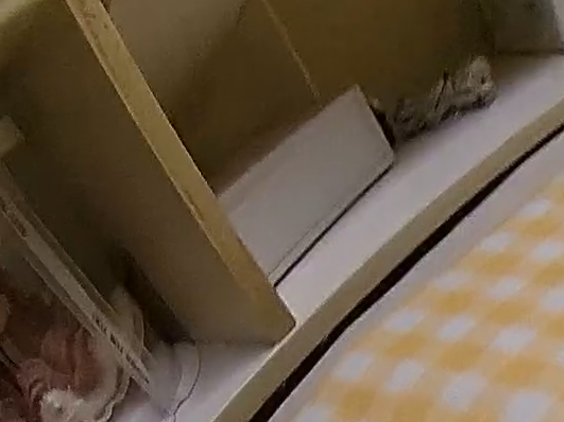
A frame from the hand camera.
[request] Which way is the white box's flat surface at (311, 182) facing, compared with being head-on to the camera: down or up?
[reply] Up.
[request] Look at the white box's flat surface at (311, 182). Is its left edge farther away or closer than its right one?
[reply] Closer.
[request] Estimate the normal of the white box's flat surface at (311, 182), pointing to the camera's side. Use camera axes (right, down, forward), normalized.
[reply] x=0.63, y=-0.19, z=-0.75
